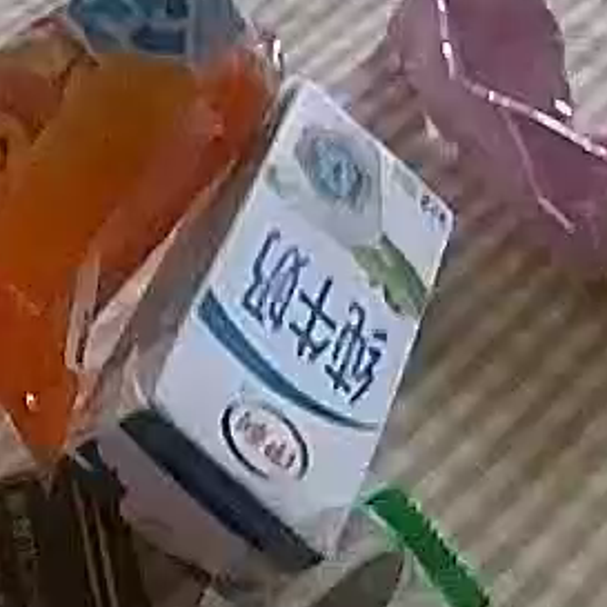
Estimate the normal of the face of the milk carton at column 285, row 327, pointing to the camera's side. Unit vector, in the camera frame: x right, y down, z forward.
[0.61, -0.40, -0.68]
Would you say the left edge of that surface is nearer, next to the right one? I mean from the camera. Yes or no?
yes
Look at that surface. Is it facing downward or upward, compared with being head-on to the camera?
up
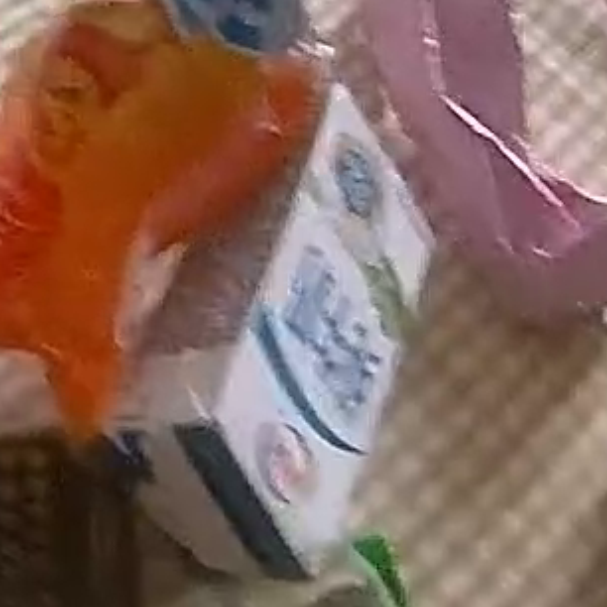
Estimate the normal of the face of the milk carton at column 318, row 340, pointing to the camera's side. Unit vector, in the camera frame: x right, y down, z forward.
[0.81, -0.16, -0.57]
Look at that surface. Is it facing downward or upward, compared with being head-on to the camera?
up
